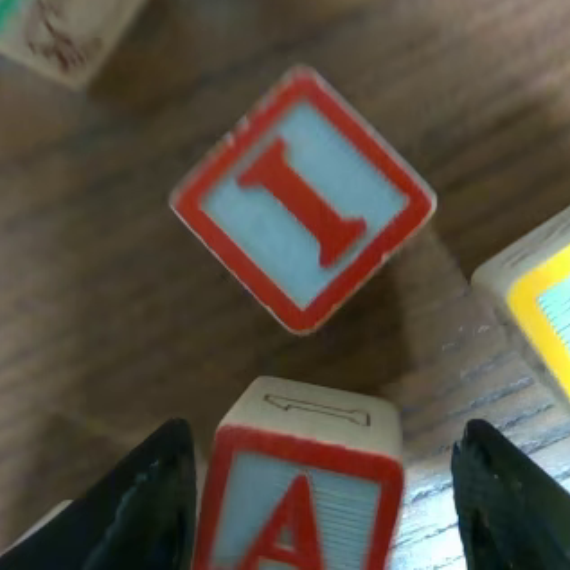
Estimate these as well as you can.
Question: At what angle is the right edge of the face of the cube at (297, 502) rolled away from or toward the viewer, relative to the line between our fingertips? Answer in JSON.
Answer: {"direction": "toward", "degrees": 2}

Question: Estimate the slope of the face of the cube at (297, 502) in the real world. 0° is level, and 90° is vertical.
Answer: 4 degrees

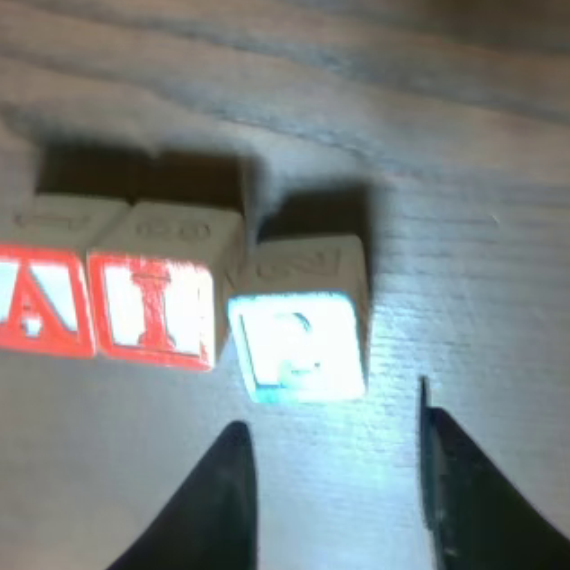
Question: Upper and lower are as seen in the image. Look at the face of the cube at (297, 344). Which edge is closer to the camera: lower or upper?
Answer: the upper edge

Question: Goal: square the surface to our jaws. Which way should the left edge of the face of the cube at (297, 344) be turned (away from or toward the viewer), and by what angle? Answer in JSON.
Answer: {"turn": "toward", "degrees": 6}

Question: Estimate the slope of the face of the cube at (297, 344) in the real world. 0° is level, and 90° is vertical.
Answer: 1 degree

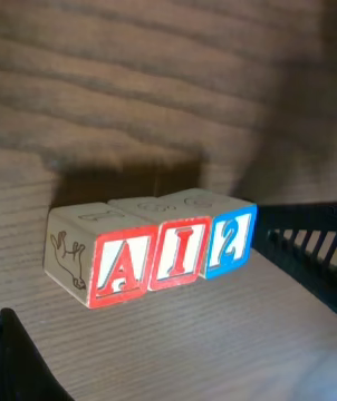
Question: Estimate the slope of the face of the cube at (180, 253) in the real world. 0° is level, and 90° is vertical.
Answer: 0 degrees

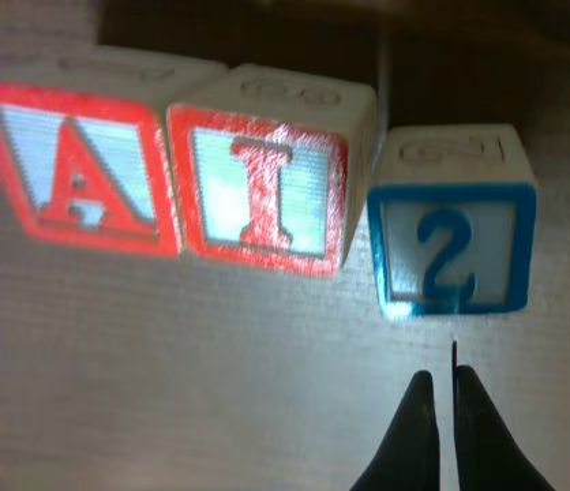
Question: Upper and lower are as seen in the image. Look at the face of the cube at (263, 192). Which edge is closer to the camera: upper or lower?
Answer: the upper edge

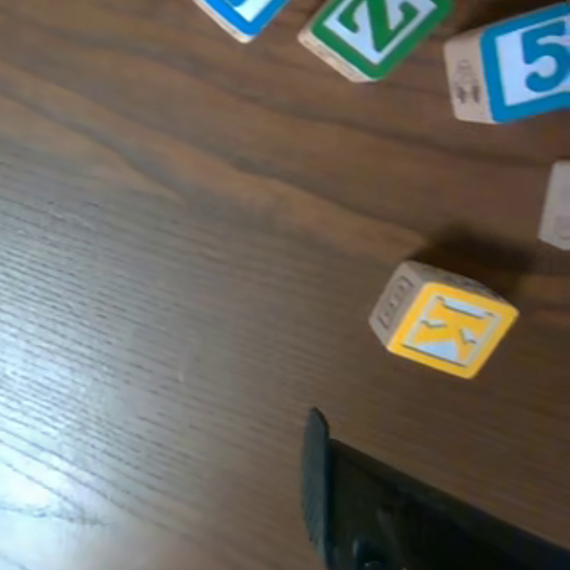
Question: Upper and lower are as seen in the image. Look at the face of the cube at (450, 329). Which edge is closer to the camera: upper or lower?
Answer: the upper edge

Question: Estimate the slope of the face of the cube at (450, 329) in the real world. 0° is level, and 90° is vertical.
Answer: 1 degree

